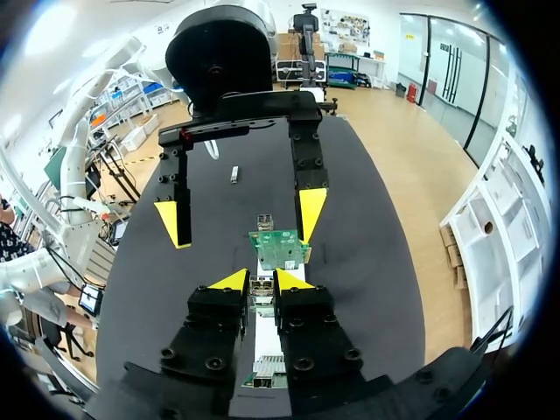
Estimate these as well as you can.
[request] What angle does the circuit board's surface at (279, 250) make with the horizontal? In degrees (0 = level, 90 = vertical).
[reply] 88°
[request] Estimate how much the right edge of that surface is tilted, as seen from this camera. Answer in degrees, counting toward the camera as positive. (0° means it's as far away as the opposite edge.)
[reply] -3
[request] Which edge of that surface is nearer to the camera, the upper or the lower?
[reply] upper
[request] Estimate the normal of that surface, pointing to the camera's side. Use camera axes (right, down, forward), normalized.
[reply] x=0.03, y=0.78, z=-0.62
